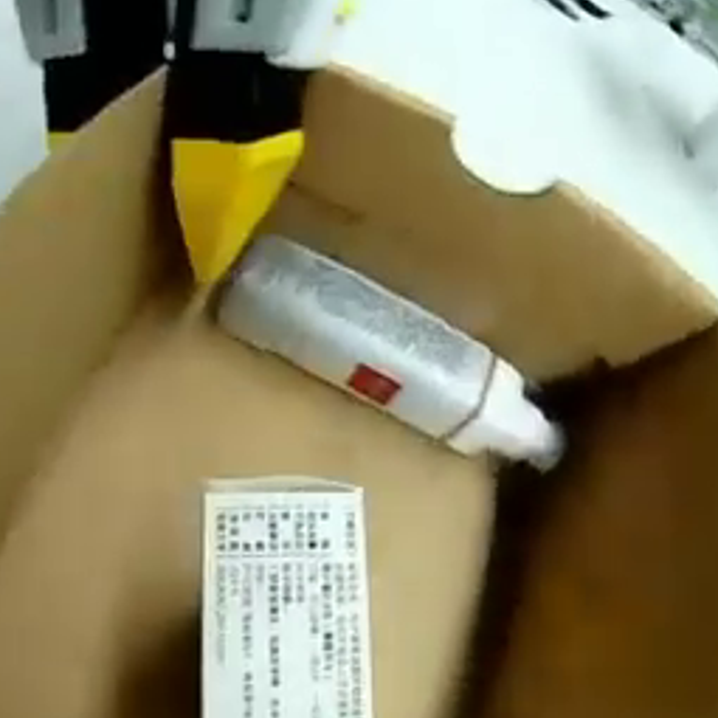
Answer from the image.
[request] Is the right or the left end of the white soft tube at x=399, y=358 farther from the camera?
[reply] Right.
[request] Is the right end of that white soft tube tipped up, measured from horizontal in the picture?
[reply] No.
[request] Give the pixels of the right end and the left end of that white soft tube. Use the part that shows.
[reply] x=559, y=456 and x=230, y=276
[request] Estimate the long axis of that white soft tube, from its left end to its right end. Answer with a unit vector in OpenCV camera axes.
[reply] x=0.88, y=0.46, z=0.13
